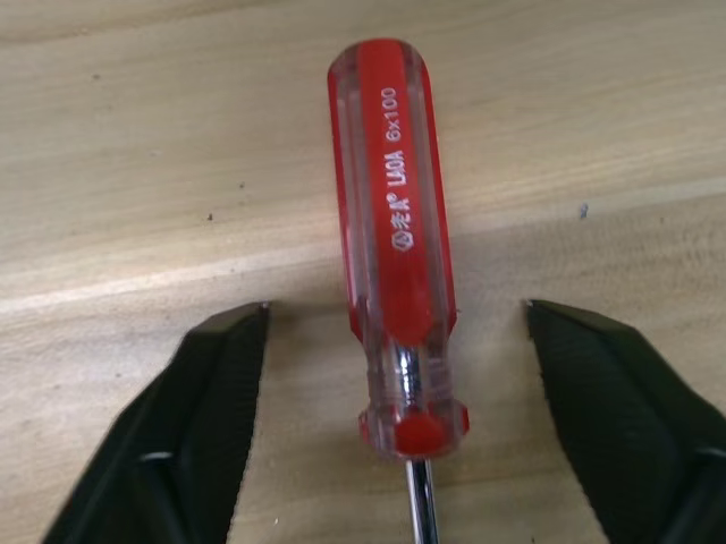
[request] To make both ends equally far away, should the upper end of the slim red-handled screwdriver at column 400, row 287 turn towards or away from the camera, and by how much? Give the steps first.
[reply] Ends: upper column 373, row 39; lower column 426, row 543
Axis, lower to upper (right, down, forward): x=-0.10, y=-0.99, z=0.10
Result: Turn it towards the camera by 4°.
